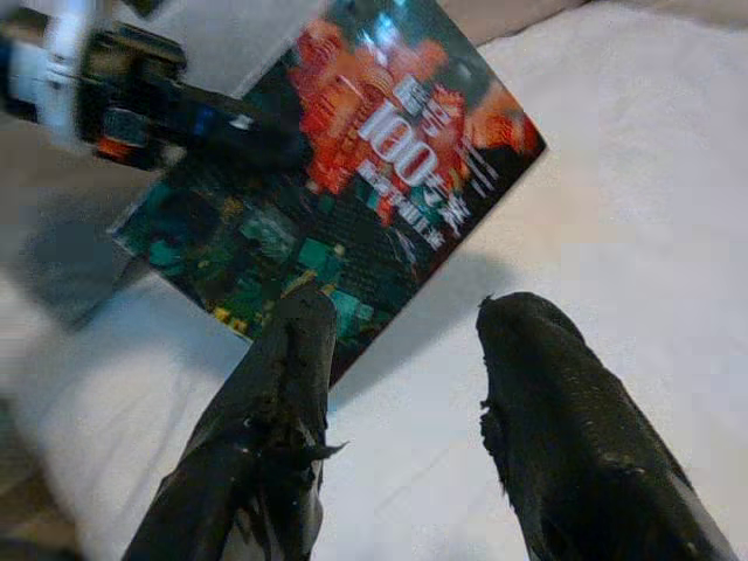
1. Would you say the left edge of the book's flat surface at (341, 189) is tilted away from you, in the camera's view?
no
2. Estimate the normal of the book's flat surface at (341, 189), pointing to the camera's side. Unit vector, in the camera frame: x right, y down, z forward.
(0.22, 0.19, -0.96)
